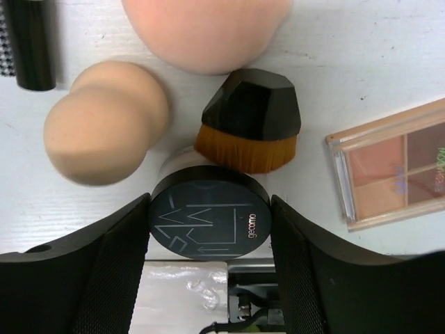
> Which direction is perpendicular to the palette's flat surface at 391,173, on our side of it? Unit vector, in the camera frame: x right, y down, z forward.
x=0.00, y=0.57, z=-0.82
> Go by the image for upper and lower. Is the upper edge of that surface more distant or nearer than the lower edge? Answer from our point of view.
Nearer
